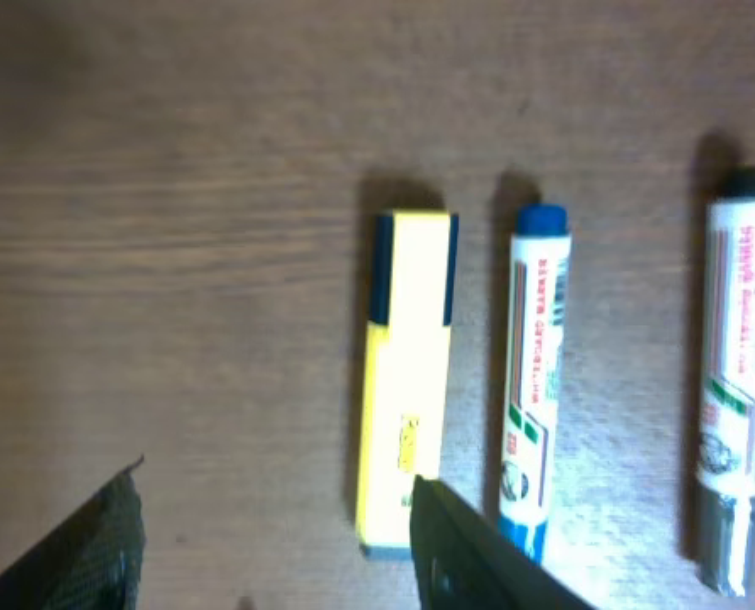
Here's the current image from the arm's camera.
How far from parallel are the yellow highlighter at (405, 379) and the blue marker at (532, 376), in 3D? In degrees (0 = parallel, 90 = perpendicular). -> 5 deg
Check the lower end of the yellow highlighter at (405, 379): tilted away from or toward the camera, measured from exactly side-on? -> away from the camera
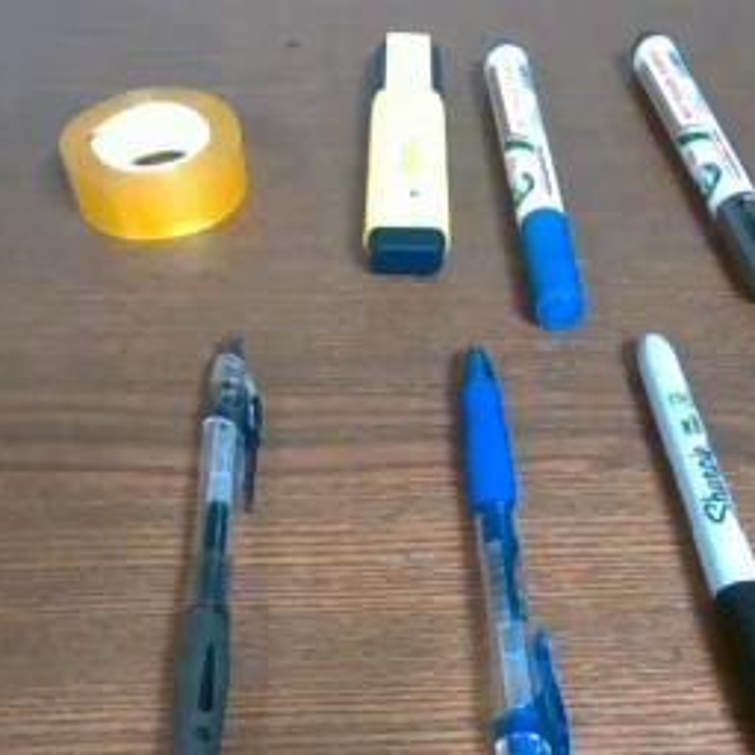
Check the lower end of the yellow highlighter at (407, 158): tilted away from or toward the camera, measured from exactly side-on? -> toward the camera
